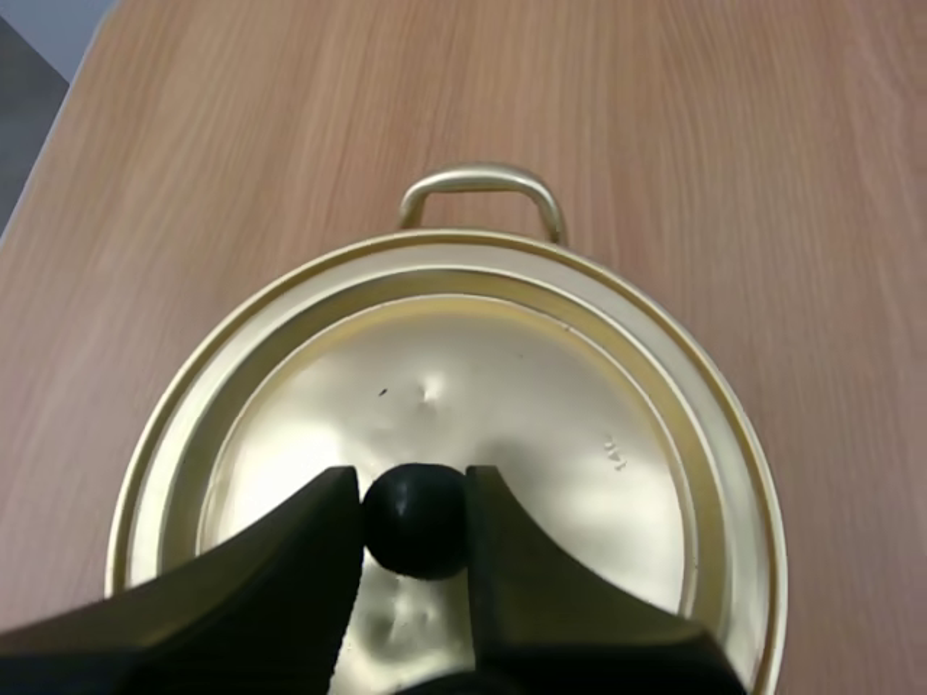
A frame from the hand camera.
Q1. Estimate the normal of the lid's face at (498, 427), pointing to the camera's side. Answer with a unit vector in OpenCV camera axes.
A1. (-0.13, -0.31, -0.94)

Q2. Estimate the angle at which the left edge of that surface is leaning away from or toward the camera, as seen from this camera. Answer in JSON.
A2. {"direction": "away", "degrees": 4}

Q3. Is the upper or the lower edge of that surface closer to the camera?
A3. lower

